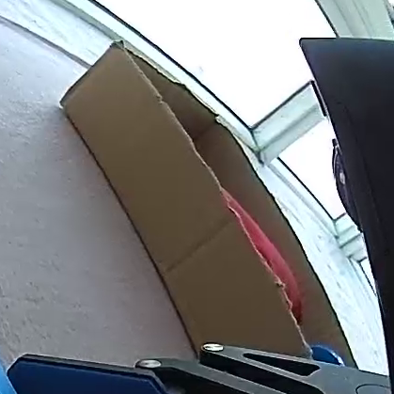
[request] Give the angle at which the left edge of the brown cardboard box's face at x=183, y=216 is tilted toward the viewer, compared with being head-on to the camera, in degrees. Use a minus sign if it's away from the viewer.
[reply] -27
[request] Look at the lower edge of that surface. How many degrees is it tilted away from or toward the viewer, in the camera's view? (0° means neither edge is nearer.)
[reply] toward the viewer by 9°
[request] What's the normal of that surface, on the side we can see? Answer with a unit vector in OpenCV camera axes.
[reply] (-0.43, -0.16, -0.89)
